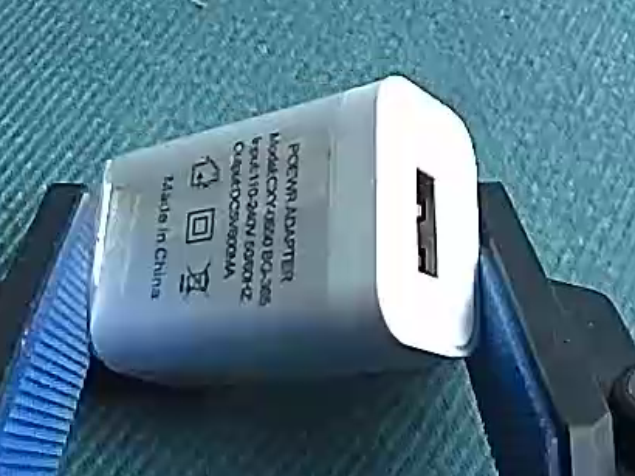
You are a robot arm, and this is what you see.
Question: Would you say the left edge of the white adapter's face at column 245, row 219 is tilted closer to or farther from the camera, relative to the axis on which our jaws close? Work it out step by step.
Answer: Normal (right, down, forward): (-0.57, -0.30, -0.76)
Line between the fingertips: (1.00, 0.00, 0.04)
Result: farther

